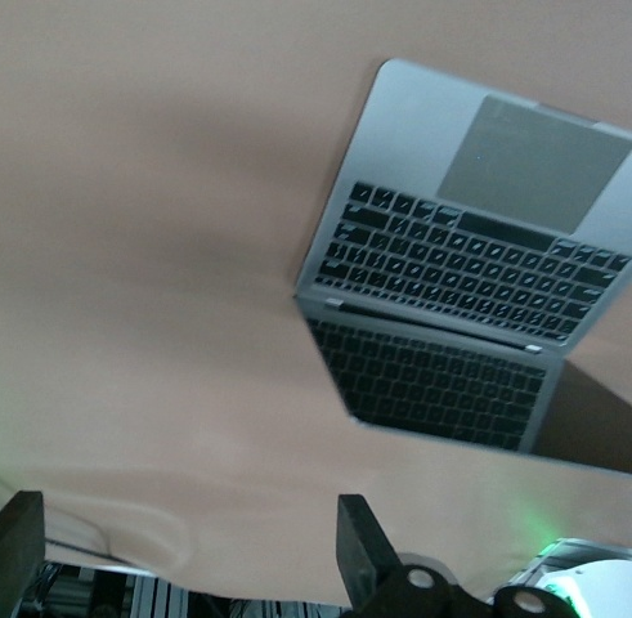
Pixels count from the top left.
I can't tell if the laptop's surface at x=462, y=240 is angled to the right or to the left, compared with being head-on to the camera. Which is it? right
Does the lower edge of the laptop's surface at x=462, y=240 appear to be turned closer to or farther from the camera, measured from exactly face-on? farther
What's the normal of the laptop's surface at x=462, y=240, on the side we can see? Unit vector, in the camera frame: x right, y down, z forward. (0.14, 0.54, -0.83)
